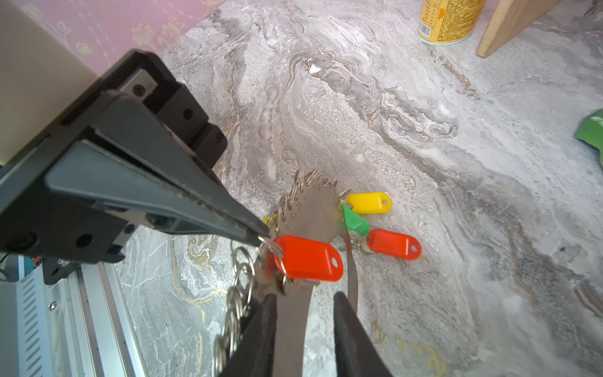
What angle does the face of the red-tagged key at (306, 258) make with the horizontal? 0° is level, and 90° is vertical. 47°
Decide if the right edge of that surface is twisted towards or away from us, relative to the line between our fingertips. Away
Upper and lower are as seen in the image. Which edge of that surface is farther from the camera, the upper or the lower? Upper
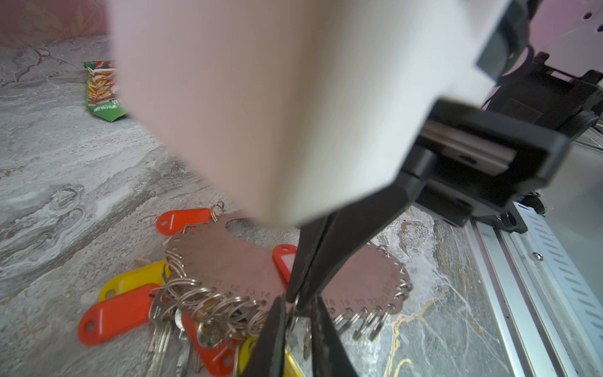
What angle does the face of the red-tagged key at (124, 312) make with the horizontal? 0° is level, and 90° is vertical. 7°
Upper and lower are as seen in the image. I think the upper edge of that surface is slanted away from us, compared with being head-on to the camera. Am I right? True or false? True
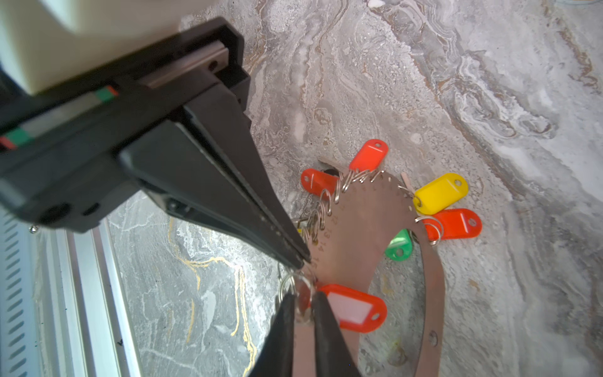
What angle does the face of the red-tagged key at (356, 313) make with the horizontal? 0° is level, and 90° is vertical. 38°
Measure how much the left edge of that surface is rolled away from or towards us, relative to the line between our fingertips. 13° towards
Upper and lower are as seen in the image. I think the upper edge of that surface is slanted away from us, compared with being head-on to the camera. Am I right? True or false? False
